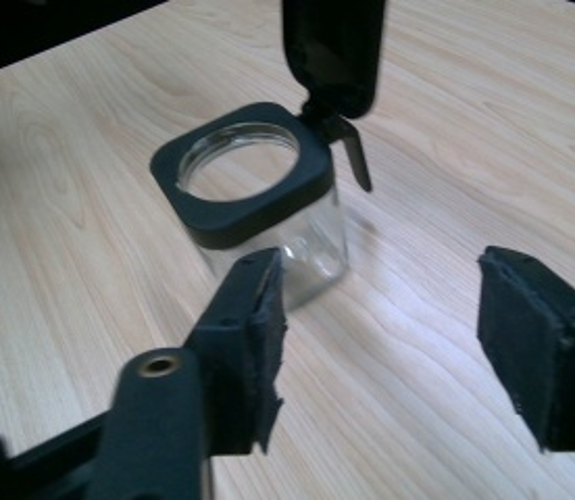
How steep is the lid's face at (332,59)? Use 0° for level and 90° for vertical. 83°
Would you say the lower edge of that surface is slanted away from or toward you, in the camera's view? away
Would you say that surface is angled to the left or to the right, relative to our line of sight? left
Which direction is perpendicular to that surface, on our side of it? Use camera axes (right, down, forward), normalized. [-0.77, 0.52, -0.38]
